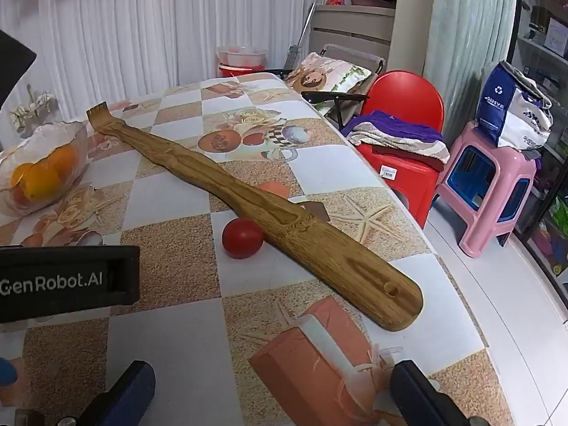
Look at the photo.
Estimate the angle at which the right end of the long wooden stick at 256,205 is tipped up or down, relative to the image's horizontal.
32° down
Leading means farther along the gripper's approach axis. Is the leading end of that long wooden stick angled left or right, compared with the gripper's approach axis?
left
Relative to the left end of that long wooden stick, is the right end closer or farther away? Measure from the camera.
closer
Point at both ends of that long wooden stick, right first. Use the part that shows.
416,317 and 87,113
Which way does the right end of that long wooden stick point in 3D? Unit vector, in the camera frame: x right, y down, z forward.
(0.73, 0.45, -0.52)
